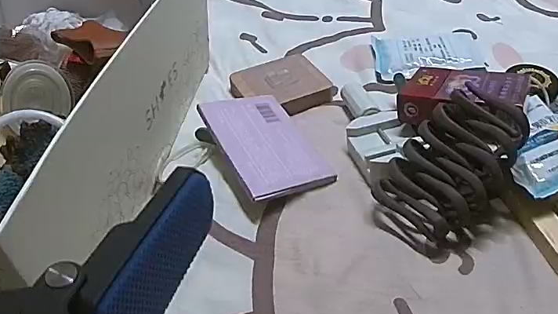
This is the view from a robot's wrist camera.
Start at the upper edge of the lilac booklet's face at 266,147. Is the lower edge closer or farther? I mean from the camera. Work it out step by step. Normal (right, down, forward): x=0.20, y=-0.72, z=-0.66
Result: closer
